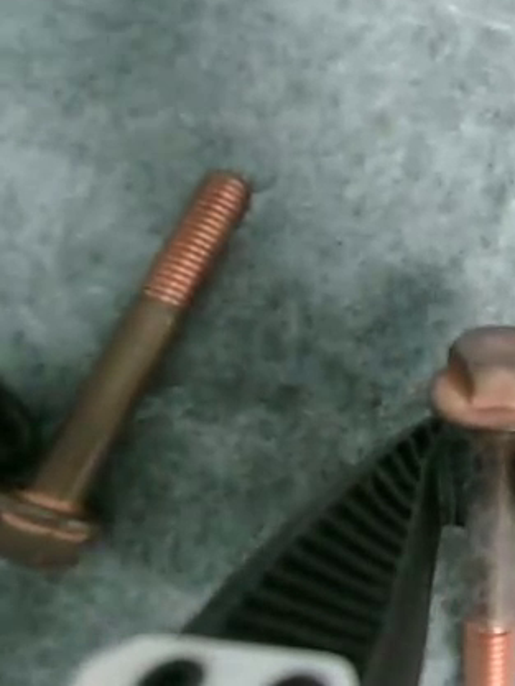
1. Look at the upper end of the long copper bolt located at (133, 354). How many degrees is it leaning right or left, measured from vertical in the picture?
Right by 28°.
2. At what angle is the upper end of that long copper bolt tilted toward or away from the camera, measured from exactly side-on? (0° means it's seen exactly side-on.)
Away by 3°.
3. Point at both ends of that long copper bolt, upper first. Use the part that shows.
(233, 173) and (22, 563)
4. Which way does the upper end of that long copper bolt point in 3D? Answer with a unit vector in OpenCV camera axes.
x=0.41, y=-0.91, z=0.11
